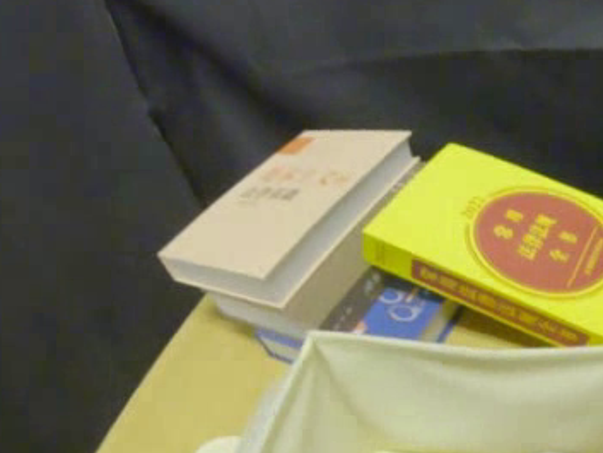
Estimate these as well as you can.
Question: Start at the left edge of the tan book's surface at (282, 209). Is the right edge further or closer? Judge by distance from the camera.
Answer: Closer

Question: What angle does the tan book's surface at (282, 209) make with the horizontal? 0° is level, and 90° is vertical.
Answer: 1 deg

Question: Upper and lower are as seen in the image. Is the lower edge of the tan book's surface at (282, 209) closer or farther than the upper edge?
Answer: Closer

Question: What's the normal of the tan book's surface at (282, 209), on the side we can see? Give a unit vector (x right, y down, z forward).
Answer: (-0.35, -0.79, -0.50)

